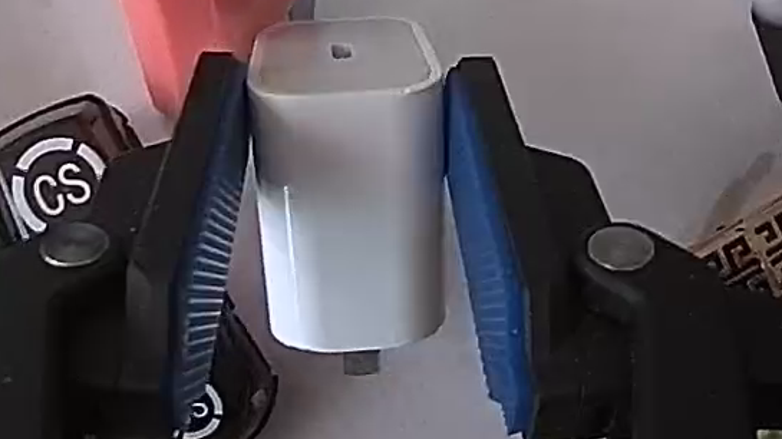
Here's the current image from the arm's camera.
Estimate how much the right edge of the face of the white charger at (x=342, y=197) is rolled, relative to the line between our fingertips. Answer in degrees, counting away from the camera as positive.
-2
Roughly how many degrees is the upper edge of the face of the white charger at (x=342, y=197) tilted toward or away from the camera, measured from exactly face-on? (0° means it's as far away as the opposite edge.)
toward by 34 degrees
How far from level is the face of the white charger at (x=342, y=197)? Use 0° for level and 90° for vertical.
51 degrees
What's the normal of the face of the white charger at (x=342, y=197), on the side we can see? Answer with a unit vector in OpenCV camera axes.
x=0.03, y=0.58, z=-0.81
